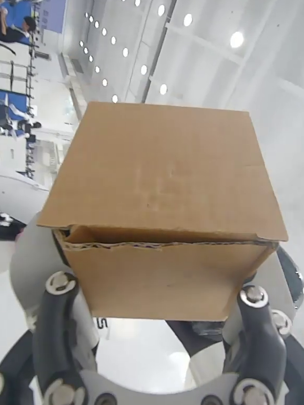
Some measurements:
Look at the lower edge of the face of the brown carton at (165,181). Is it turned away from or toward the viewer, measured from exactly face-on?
toward

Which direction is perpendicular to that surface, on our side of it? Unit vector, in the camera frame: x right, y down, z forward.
x=0.02, y=-0.66, z=-0.75

